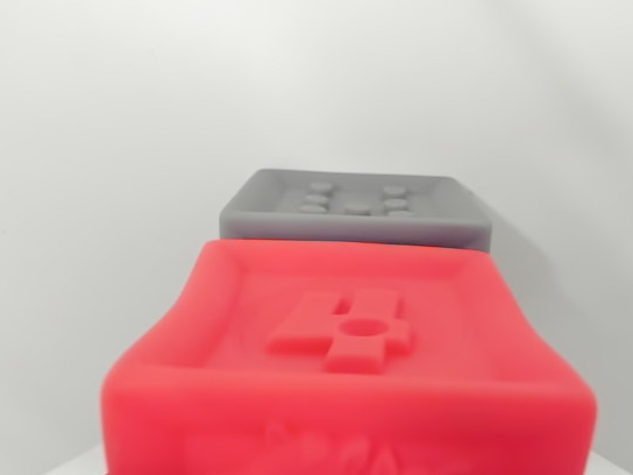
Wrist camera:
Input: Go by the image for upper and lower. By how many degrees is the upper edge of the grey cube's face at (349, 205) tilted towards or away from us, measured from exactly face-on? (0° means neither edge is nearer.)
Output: away by 76°
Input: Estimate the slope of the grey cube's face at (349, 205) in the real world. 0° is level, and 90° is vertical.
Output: 89°
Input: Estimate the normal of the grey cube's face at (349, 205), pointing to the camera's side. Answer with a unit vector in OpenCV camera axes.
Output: (0.03, -0.96, -0.29)
